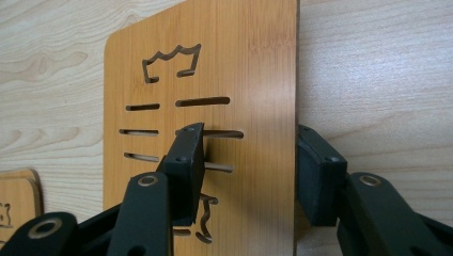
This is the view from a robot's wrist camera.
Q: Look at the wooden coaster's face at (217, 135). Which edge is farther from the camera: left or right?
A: The left edge.
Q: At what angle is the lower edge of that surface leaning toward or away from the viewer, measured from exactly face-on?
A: 0°.
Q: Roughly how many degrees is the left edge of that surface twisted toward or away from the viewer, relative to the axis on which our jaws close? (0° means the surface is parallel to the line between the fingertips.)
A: 31° away from the viewer.
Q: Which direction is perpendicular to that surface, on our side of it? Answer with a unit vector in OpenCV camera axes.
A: (-0.51, -0.03, -0.86)
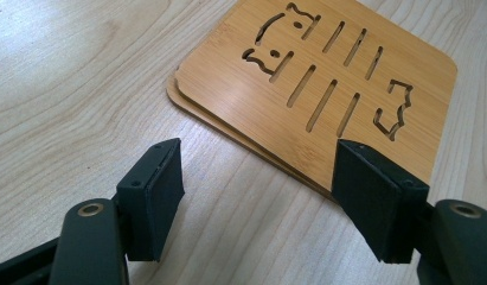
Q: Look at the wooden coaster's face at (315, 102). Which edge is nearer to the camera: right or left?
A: The left edge.
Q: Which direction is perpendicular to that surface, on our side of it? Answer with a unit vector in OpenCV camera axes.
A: (0.21, -0.39, -0.90)
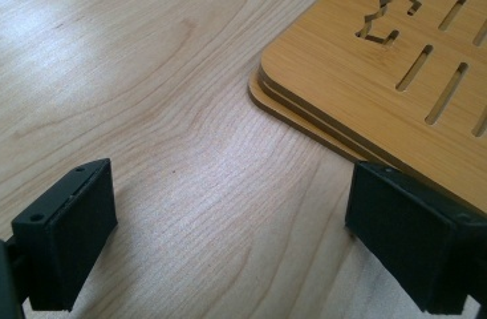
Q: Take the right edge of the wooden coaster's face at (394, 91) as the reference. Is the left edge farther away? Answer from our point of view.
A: Nope.
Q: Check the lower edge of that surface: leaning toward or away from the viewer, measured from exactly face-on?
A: Toward the viewer.
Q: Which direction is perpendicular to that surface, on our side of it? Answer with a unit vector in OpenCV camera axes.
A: (0.15, -0.46, -0.88)
